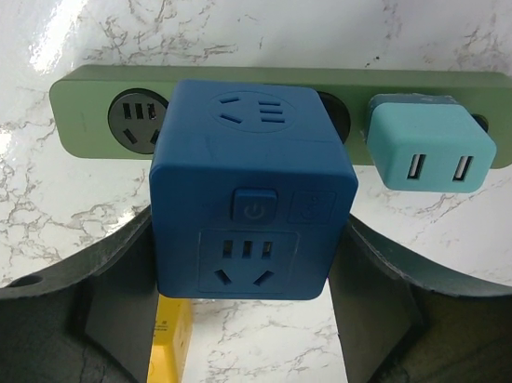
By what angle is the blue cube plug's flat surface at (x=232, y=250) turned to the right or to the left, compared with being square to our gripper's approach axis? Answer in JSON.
{"direction": "right", "degrees": 1}

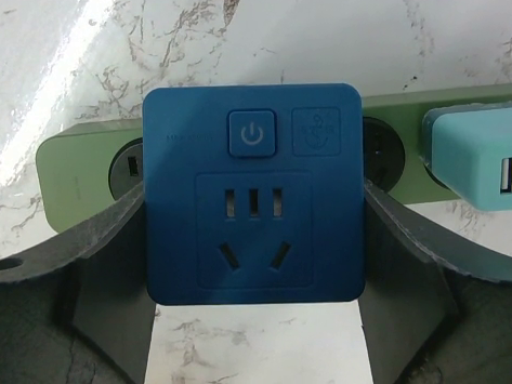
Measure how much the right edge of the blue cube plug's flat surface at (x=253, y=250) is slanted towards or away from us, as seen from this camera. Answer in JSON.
{"direction": "towards", "degrees": 2}

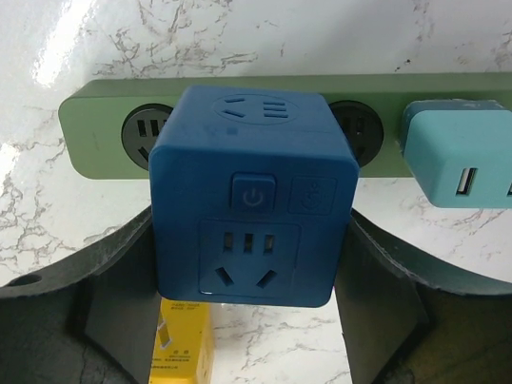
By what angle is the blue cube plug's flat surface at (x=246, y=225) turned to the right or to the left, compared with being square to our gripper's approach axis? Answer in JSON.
{"direction": "left", "degrees": 1}

